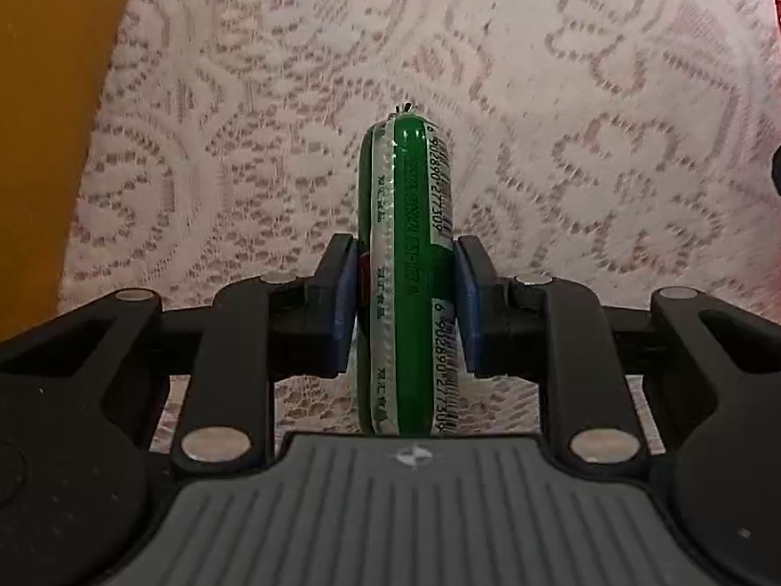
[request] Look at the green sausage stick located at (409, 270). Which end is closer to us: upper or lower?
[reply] Lower
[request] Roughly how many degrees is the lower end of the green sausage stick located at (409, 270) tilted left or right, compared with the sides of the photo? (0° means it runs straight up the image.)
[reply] 0°
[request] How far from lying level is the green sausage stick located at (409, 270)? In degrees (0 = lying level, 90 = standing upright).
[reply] 1°
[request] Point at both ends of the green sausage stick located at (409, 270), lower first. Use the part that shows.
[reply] (410, 436) and (407, 103)
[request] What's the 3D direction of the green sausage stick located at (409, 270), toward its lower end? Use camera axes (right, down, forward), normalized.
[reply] (-0.01, 0.92, -0.38)
